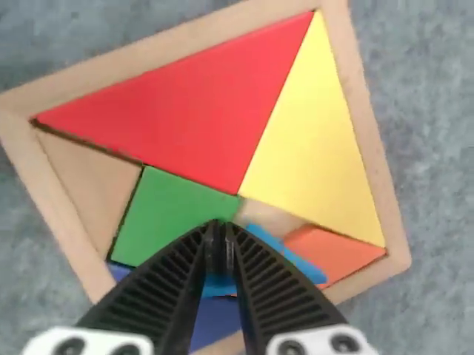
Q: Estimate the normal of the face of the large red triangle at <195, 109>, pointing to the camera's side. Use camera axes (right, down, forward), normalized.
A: x=0.19, y=0.21, z=-0.96
